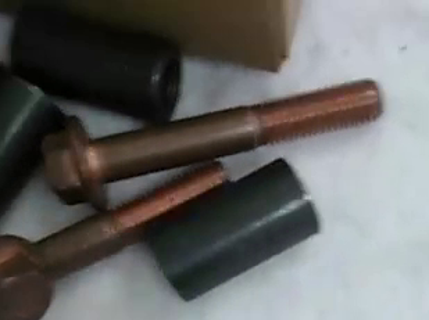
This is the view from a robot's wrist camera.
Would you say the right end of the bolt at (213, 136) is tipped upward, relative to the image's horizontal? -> Yes.
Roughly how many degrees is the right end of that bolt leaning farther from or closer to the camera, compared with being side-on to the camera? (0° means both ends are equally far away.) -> 5 deg farther.
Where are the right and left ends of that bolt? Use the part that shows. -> (380, 94) and (46, 176)
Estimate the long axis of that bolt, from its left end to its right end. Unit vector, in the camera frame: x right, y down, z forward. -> x=0.97, y=-0.24, z=0.07
